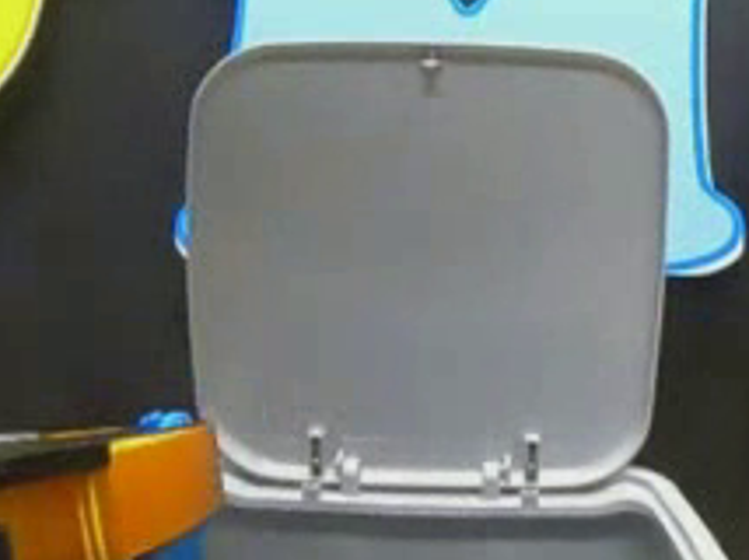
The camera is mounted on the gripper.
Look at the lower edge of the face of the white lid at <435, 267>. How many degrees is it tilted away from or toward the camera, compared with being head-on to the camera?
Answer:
11 deg away
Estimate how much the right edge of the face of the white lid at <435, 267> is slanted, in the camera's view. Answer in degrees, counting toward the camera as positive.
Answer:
0
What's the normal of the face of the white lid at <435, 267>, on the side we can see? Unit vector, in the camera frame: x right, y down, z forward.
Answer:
[-0.06, 0.21, -0.98]
